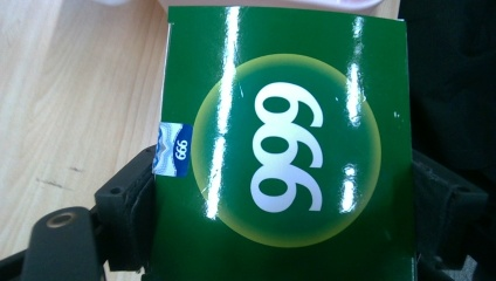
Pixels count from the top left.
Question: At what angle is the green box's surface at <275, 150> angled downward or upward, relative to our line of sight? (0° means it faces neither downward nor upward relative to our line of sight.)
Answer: Up by 3°

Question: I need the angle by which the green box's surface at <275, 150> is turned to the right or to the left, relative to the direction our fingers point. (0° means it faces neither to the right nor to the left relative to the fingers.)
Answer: 0°

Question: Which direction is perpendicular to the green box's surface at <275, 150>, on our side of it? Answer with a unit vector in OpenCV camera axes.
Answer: x=0.00, y=-0.09, z=-1.00

